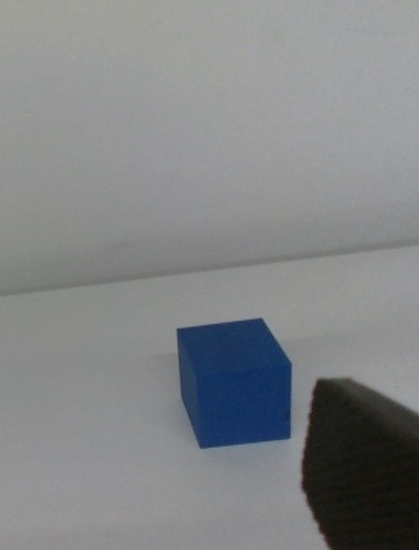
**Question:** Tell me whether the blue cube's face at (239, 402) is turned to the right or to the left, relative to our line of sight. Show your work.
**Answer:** Normal (right, down, forward): (0.21, 0.43, -0.88)
Result: to the right

